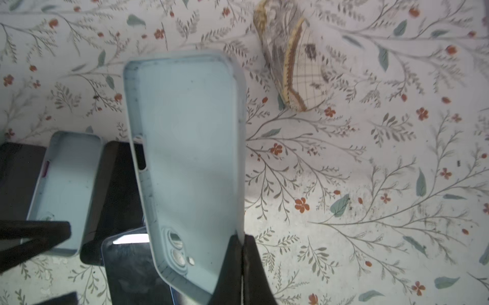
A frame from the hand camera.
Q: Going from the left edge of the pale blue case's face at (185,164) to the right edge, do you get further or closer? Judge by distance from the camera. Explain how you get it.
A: Normal (right, down, forward): (-0.34, 0.27, -0.90)
Result: closer
